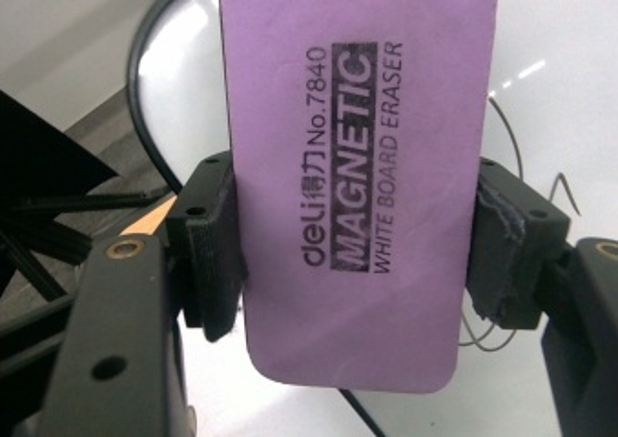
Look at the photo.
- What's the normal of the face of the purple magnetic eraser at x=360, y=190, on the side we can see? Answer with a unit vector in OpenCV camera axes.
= (-0.14, 0.31, -0.94)
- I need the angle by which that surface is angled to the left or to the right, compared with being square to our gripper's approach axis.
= To the left by 6°
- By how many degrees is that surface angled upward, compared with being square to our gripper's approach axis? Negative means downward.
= -1
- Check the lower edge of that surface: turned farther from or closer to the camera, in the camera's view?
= Farther from the camera
